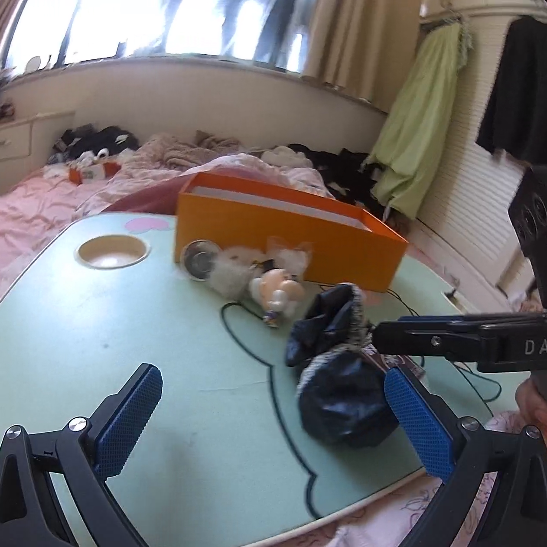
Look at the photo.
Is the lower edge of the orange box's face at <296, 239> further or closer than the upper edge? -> further
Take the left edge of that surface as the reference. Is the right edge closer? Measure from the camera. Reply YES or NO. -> NO
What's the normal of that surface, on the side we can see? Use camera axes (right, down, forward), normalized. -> (0.13, 0.53, -0.84)
